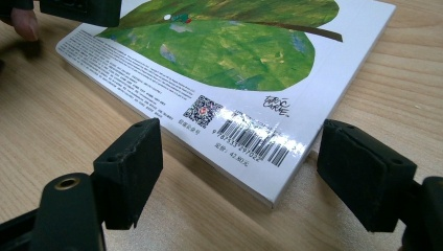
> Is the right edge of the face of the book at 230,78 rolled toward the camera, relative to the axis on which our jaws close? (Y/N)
Y
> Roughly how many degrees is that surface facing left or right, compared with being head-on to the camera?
10 degrees left
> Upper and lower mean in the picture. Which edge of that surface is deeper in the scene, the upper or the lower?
Upper
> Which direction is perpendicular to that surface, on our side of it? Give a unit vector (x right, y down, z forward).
(-0.17, -0.45, -0.87)
